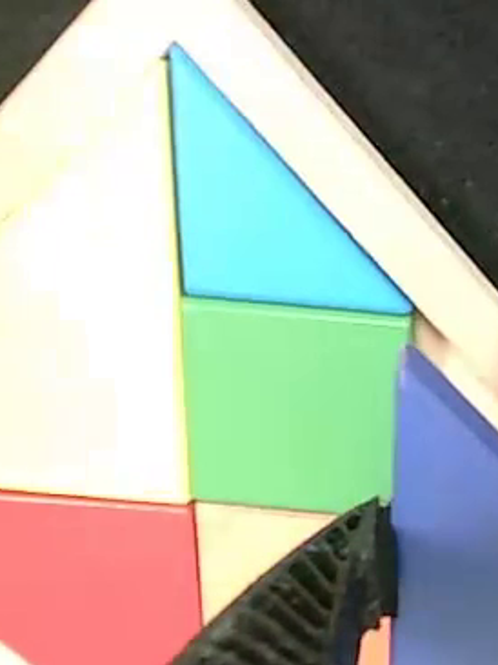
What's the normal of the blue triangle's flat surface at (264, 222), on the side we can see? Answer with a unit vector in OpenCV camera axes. [-0.26, 0.30, -0.92]
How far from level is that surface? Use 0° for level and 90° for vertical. 2°
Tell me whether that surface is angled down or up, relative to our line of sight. Down
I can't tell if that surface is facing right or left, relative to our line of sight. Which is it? Left
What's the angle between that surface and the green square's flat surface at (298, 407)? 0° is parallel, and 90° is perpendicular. 1°
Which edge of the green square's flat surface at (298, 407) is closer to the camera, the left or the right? Right
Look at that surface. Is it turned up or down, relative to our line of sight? Down
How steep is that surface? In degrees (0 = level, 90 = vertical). 2°
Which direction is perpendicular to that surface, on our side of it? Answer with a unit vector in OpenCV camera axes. [-0.27, 0.30, -0.92]
